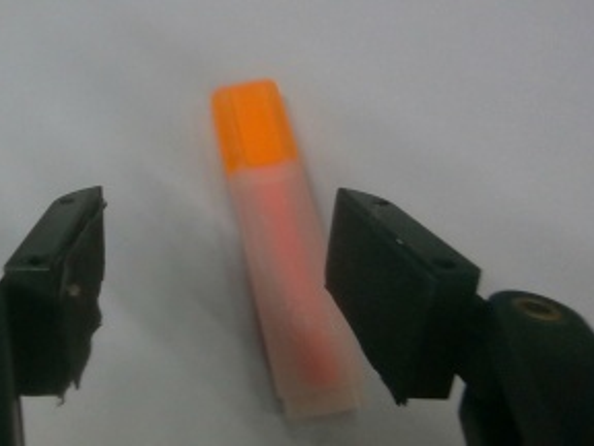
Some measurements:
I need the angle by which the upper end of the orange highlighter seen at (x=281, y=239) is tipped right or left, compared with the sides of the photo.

left by 13 degrees

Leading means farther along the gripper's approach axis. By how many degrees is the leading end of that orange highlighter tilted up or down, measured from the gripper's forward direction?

up by 54 degrees

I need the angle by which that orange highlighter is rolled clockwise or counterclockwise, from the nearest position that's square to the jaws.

counterclockwise by 11 degrees

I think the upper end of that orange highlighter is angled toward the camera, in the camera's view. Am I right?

no

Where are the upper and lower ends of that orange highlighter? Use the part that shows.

(x=244, y=80) and (x=322, y=414)

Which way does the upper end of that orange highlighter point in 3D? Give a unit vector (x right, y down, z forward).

x=-0.22, y=-0.95, z=0.21

